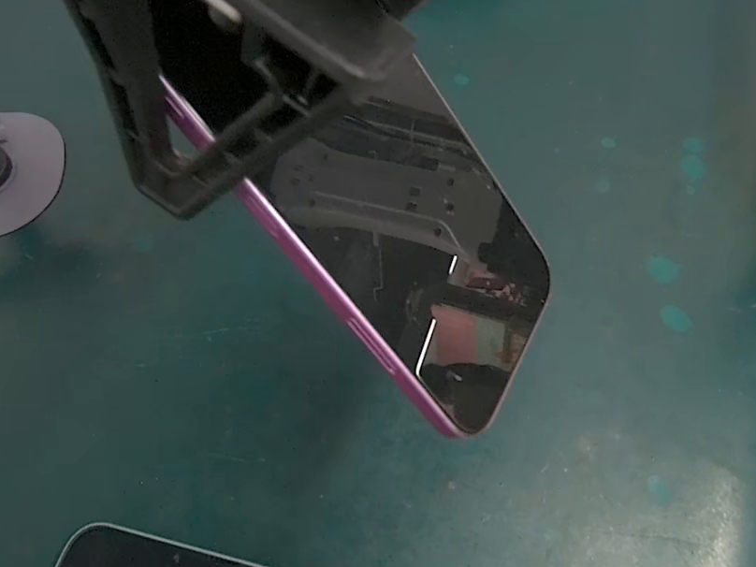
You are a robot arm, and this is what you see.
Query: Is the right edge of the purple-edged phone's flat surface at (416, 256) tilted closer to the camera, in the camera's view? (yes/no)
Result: no
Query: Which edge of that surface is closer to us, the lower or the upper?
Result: the lower edge
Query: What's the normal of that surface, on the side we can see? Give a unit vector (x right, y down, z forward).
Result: (0.61, -0.14, -0.78)
